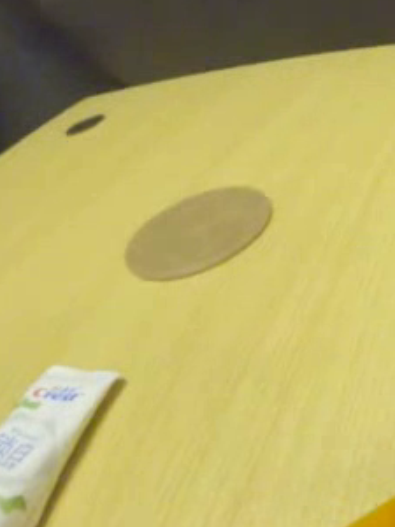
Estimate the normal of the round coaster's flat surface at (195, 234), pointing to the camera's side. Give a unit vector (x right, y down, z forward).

[-0.42, -0.76, -0.49]

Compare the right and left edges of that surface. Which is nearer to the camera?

Right.

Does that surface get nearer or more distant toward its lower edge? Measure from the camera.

Nearer.

